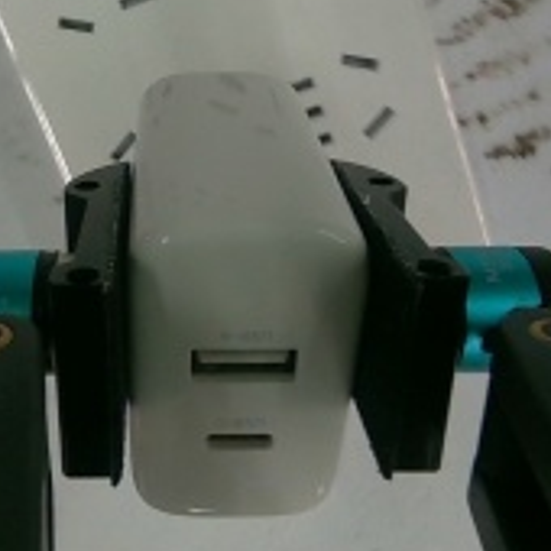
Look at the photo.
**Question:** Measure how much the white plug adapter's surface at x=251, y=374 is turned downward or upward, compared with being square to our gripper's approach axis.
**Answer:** 3 degrees downward.

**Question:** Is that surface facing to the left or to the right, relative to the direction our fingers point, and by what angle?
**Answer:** 1 degree to the right.

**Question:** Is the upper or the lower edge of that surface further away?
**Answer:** The lower edge.

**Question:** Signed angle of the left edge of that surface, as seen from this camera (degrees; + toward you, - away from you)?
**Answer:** 9

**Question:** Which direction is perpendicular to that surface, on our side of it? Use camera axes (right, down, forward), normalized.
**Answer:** (0.17, 0.47, -0.87)

